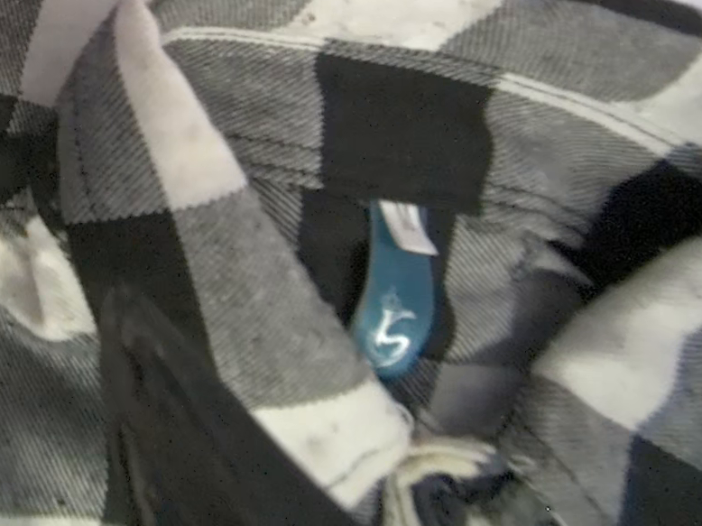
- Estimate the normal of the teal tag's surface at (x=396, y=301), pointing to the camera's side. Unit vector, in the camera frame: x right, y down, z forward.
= [0.60, 0.18, -0.78]
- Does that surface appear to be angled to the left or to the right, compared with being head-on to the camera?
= to the right
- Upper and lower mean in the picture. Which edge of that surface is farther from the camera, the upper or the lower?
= the lower edge
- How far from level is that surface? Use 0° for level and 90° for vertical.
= 5°
